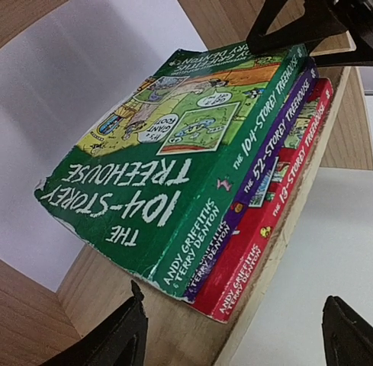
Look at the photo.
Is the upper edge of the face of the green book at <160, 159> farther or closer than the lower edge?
Farther.
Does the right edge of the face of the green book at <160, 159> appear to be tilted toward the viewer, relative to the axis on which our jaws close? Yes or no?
Yes.
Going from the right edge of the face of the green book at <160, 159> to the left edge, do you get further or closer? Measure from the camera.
Further.
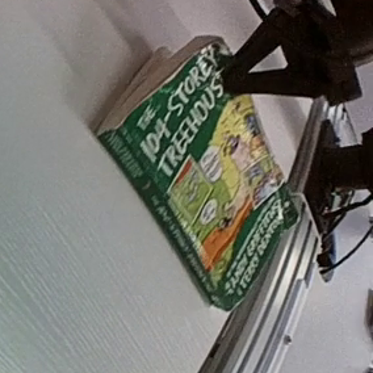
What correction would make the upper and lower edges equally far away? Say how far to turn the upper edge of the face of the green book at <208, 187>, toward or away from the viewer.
Turn it away from the viewer by 3 degrees.
